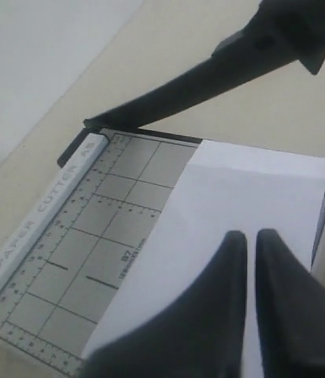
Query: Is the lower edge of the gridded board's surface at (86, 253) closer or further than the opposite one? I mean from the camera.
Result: Closer
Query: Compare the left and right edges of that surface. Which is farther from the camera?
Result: Left
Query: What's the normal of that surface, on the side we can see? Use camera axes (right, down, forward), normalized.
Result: (-0.40, -0.54, -0.74)
